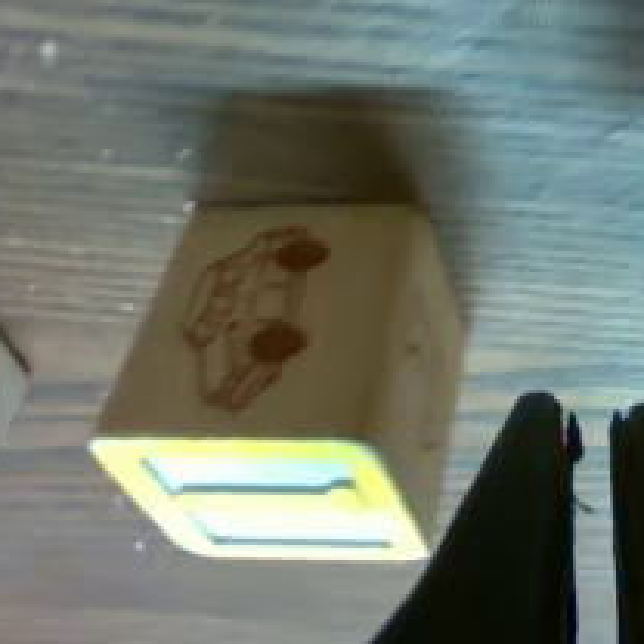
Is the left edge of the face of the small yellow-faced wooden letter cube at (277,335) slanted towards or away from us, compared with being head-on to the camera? Away from us.
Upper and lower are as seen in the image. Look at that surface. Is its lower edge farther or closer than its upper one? Closer.
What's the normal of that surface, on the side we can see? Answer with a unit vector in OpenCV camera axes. (-0.29, -0.50, -0.81)
